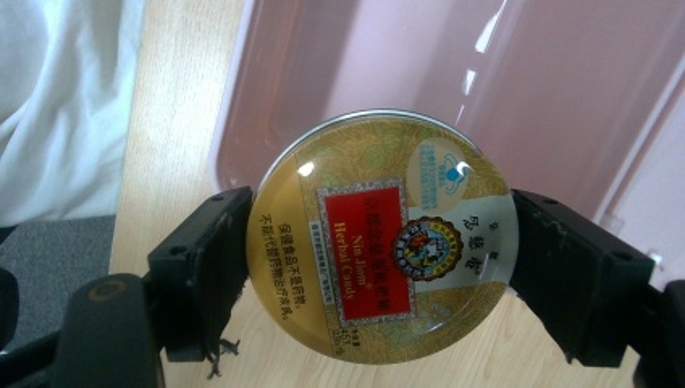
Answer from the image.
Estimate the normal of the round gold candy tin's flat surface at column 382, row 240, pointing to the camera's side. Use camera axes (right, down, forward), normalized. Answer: [0.01, 0.25, -0.97]
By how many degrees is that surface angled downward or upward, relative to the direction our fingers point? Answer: 4 degrees up.
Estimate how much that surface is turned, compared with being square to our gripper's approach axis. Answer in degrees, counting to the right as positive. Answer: 0
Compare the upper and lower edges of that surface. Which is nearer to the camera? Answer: Upper.
